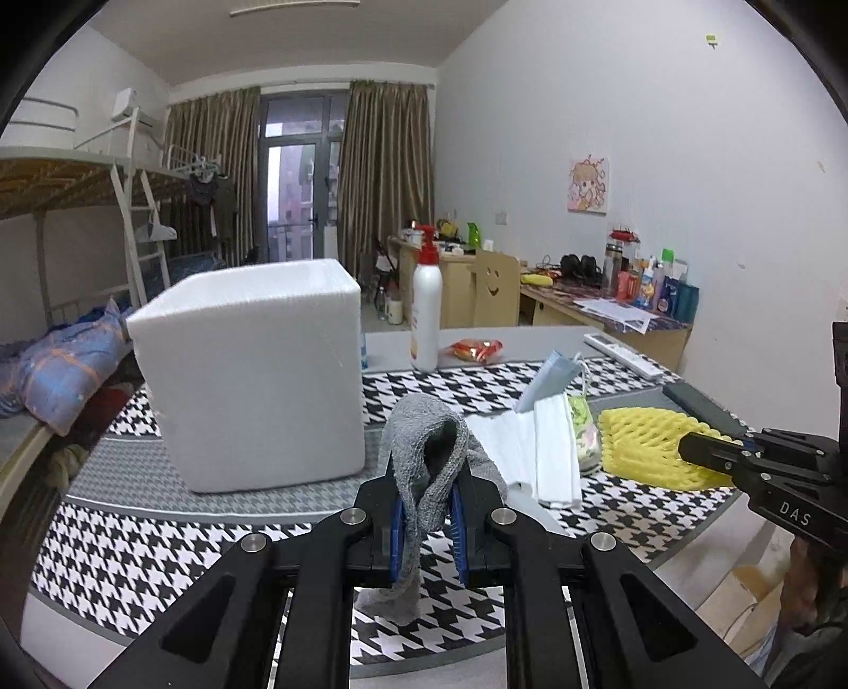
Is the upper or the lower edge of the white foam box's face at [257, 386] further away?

the lower edge

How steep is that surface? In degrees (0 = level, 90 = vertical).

90 degrees

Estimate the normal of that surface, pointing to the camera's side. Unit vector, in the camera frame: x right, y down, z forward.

[0.36, 0.36, -0.86]

